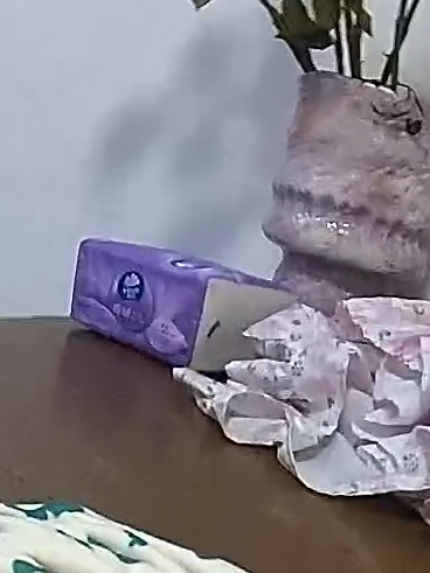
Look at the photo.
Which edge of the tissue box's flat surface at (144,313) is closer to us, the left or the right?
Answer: right
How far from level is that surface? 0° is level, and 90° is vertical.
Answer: 87°
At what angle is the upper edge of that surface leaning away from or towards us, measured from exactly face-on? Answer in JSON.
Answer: {"direction": "away", "degrees": 6}
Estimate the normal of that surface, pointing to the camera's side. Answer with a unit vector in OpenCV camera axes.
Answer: [-0.66, -0.10, -0.75]
